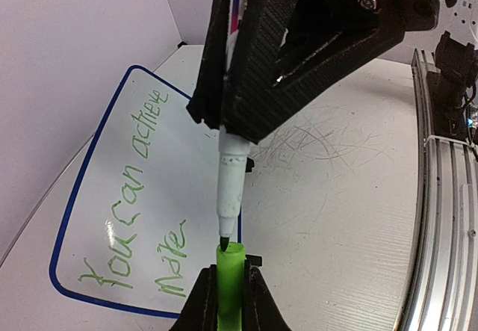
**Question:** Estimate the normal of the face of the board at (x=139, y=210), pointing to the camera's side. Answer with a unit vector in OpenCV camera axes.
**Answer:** (0.69, -0.41, -0.59)

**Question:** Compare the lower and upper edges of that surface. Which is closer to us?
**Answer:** Lower

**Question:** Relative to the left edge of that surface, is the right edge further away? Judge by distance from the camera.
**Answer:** Yes

